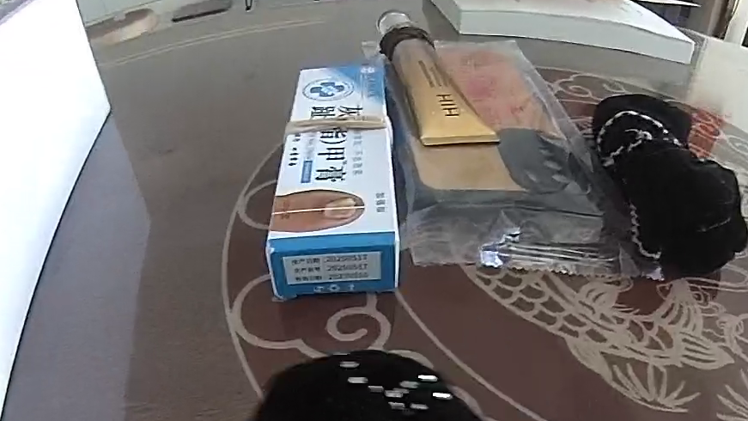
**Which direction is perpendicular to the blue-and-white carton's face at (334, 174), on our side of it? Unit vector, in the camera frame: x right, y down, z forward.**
(-0.02, -0.78, -0.62)

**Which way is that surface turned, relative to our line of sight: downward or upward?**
Upward

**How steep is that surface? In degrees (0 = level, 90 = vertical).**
1°

